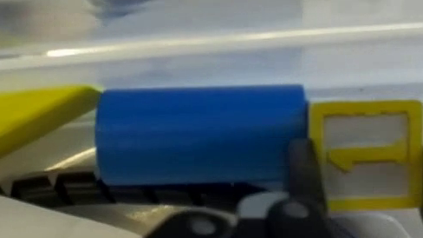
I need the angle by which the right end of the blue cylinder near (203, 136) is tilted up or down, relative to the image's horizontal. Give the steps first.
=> Ends: right (308, 133); left (95, 139)
Result: up by 2 deg
